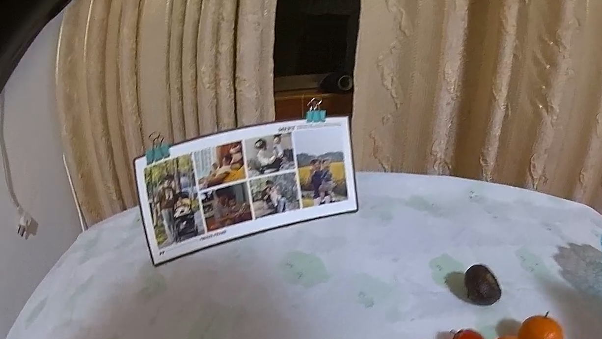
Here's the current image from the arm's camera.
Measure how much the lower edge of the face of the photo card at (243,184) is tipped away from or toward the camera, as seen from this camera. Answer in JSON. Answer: {"direction": "toward", "degrees": 2}
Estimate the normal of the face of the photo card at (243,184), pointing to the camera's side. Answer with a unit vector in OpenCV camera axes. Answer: x=0.25, y=-0.08, z=-0.97
